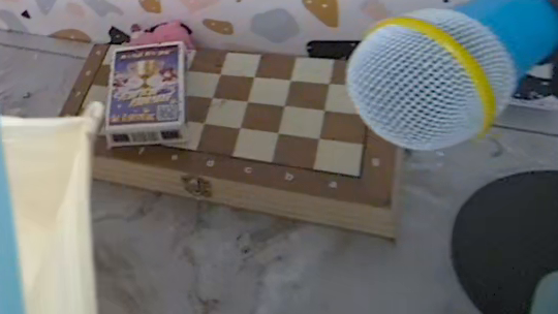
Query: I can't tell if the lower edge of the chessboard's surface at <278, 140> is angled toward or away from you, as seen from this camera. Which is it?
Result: toward
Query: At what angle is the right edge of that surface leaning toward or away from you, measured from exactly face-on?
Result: toward by 7 degrees
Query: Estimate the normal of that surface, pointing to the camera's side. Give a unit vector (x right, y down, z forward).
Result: [-0.09, -0.66, -0.75]
